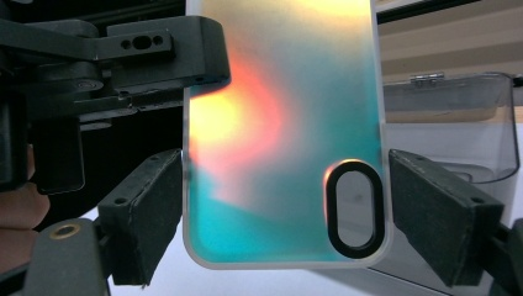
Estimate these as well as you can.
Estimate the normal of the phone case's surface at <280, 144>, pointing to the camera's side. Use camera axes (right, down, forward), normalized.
[-0.02, -0.09, -1.00]
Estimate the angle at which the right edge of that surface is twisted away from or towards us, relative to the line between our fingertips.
towards by 1 degree
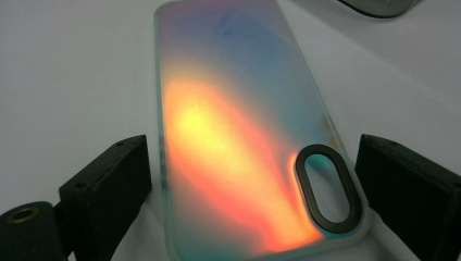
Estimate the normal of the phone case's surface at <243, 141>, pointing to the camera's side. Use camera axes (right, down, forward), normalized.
[-0.04, -0.45, -0.89]
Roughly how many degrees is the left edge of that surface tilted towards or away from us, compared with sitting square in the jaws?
away by 3 degrees
